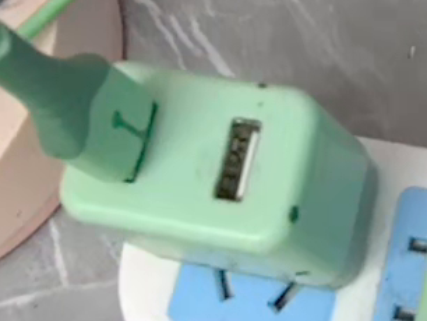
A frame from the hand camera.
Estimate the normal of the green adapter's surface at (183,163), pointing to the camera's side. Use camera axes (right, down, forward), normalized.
[-0.31, -0.23, -0.92]
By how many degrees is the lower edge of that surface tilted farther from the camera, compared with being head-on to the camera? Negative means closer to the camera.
-14
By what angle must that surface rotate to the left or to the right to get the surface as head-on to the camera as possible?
Turn it 20° to the right
